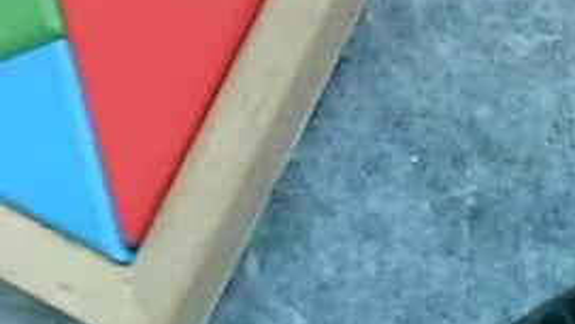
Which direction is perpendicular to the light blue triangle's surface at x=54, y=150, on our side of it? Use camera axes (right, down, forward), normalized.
(-0.46, -0.07, -0.88)
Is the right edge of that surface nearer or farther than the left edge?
nearer
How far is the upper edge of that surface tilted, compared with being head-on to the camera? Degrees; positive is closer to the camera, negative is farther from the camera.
-6
